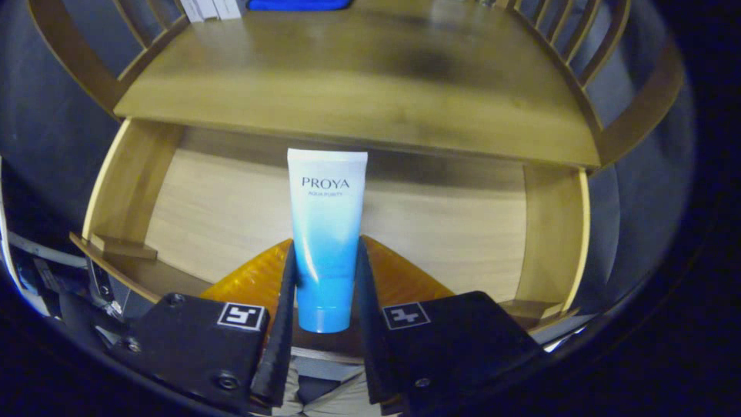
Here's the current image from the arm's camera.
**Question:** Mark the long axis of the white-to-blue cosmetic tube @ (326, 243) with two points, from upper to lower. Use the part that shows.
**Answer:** (329, 149) and (324, 334)

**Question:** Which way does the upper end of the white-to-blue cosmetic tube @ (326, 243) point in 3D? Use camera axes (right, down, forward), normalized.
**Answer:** [0.04, -0.97, -0.24]

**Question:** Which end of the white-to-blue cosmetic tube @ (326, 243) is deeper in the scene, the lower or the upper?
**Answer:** Lower

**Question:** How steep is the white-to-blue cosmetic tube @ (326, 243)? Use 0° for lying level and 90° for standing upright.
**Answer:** 26°

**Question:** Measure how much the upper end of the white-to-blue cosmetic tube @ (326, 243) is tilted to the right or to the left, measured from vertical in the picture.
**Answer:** 2° right

